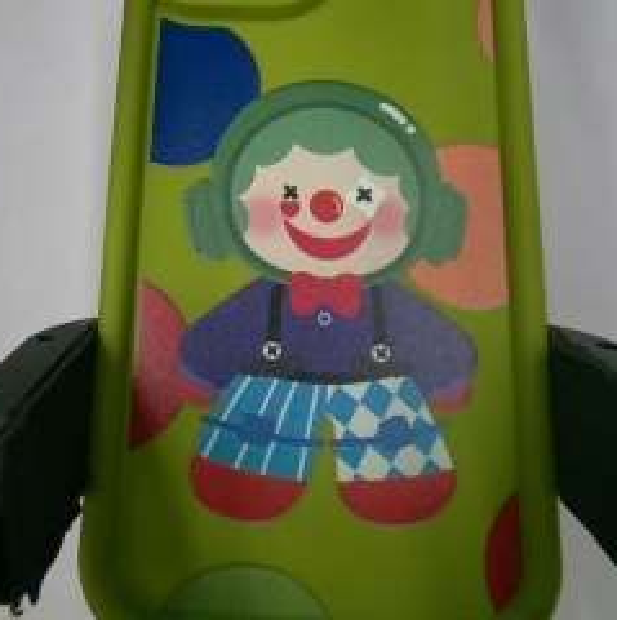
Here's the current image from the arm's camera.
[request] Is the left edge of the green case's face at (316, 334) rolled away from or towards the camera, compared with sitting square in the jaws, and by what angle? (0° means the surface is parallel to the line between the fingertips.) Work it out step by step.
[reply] Normal (right, down, forward): x=0.08, y=-0.20, z=-0.98
Line between the fingertips: x=1.00, y=0.01, z=0.09
Result: 0 degrees.
